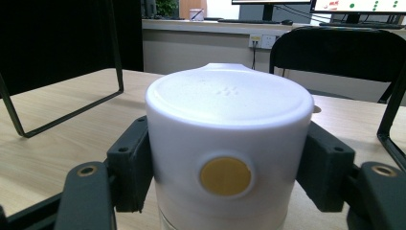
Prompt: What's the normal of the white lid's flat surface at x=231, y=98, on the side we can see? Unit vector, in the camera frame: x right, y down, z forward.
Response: [0.02, -0.87, -0.50]

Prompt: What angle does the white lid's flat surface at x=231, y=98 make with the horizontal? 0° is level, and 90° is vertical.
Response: 3°

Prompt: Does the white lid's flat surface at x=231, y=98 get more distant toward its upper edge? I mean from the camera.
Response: yes

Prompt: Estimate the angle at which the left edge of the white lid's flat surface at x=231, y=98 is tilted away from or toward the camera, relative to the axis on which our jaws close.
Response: toward by 1°

